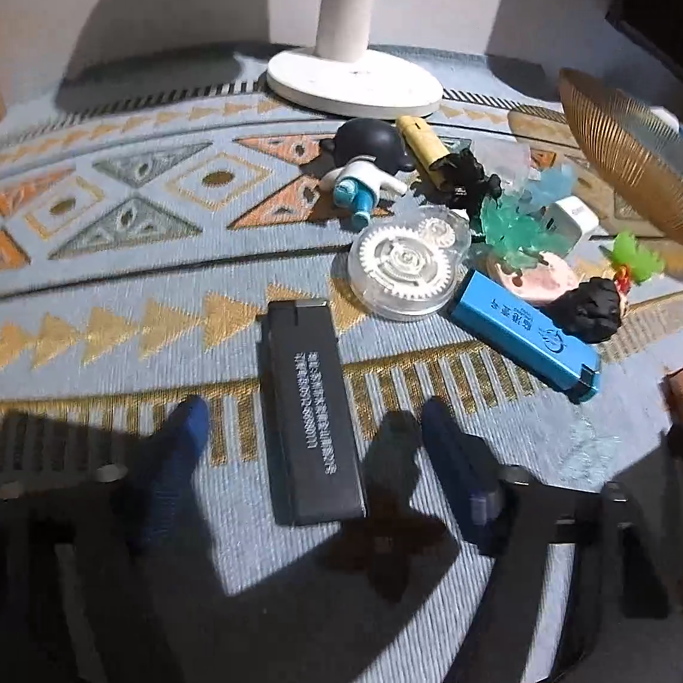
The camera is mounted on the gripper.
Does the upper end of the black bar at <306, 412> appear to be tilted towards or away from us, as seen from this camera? away
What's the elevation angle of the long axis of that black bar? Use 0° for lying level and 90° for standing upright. 3 deg
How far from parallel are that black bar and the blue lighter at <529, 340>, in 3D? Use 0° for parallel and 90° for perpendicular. 47 deg
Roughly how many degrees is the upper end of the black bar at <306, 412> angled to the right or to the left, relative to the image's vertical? left by 7 deg
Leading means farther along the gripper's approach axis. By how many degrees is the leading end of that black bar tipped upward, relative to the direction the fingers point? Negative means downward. 43
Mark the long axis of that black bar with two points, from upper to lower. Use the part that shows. <292, 298> and <321, 525>
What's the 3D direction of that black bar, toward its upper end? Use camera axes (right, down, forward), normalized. x=-0.17, y=-0.89, z=0.41
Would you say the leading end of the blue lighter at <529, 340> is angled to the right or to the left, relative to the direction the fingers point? left
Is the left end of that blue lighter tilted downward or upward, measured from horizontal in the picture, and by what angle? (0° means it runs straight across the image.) up by 34 deg
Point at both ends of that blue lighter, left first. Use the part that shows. <456, 293> and <600, 389>
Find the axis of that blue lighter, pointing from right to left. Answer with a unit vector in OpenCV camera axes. x=-0.83, y=-0.53, z=0.17
